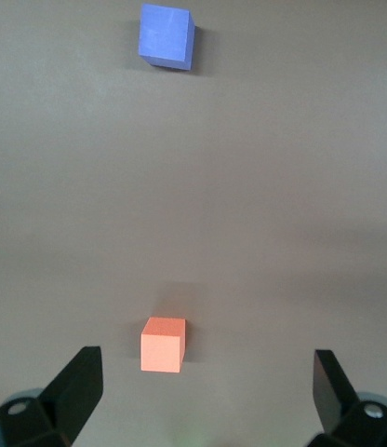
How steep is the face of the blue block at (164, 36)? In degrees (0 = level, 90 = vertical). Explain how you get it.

Normal (right, down, forward): x=-0.08, y=0.27, z=-0.96
Up: x=-0.11, y=0.23, z=-0.97
Result: 3 deg

